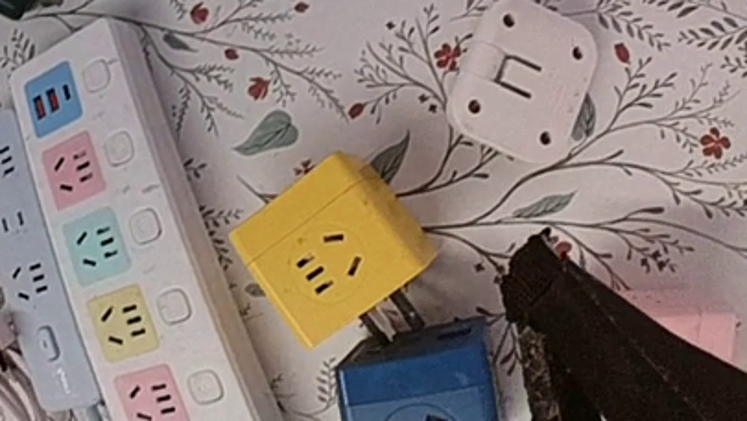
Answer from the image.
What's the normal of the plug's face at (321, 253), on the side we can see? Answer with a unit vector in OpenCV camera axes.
[-0.19, 0.02, -0.98]

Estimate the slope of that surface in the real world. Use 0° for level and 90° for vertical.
0°

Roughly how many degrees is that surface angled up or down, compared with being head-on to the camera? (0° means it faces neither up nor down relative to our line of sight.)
Down by 5°

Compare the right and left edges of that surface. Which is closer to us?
Right

